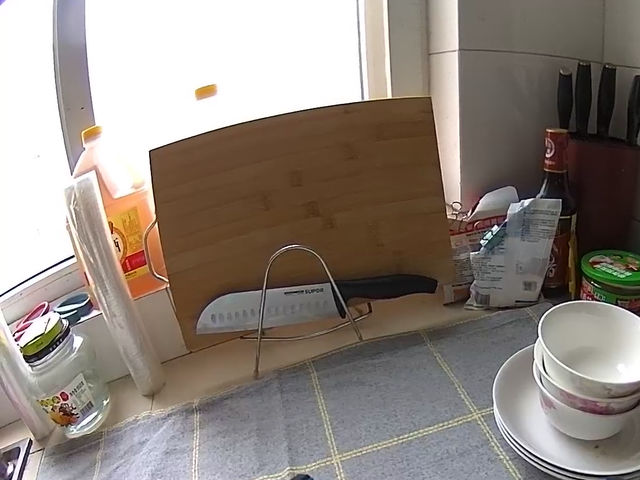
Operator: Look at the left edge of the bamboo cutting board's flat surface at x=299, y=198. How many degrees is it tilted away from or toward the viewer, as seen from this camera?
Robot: Toward by 2 degrees
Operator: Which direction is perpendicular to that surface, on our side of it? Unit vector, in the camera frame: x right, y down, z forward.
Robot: x=0.08, y=0.01, z=-1.00
